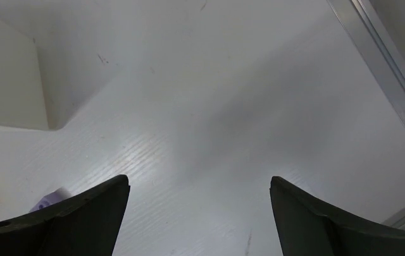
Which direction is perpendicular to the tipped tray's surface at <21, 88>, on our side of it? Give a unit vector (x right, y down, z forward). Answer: [0.99, -0.15, 0.01]
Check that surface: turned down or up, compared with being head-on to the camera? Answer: up
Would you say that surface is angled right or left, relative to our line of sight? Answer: right
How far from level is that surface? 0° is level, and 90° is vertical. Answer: 90°
